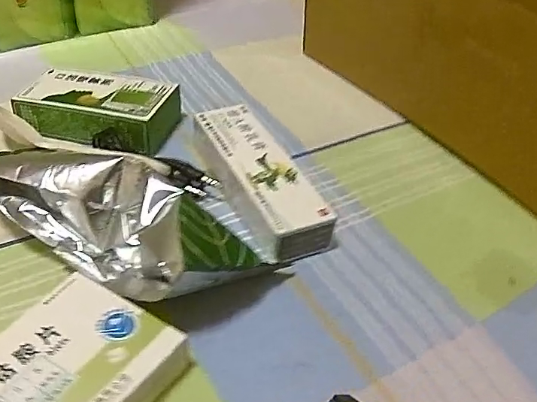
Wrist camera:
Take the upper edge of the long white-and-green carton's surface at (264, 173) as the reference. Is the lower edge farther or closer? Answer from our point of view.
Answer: closer
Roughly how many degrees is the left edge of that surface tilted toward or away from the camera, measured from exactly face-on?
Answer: 6 degrees toward
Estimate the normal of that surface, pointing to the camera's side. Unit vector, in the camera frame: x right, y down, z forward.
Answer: [0.08, -0.75, -0.66]
